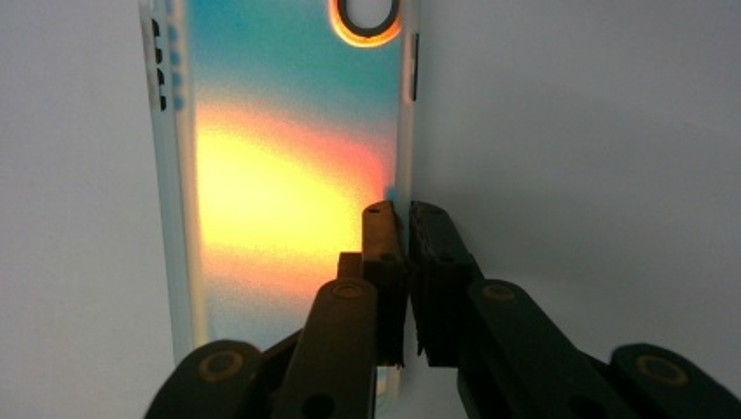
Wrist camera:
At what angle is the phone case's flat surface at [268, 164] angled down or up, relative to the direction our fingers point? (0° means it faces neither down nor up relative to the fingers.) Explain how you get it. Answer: Normal (right, down, forward): (-0.13, 0.24, -0.96)
Fingers: (-0.01, -0.31, 0.95)
Result: 4 degrees up
